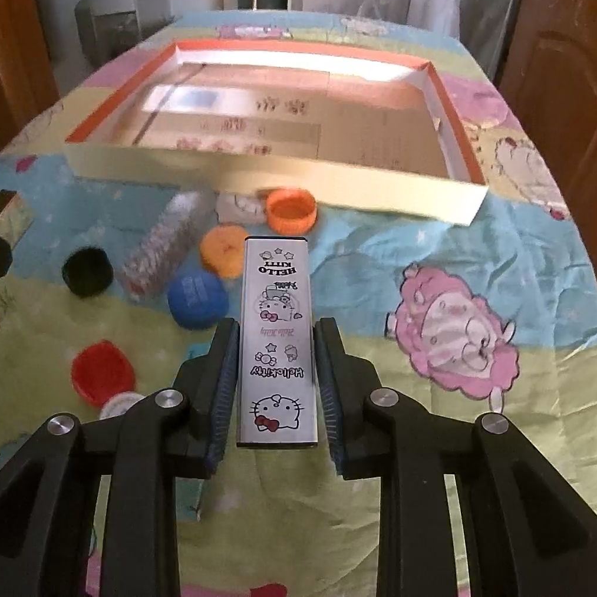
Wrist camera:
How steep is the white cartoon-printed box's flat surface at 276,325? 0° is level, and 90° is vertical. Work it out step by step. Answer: Normal (right, down, forward): x=0.07, y=-0.47, z=-0.88
Up: x=0.05, y=-0.53, z=-0.85
Result: 4 degrees
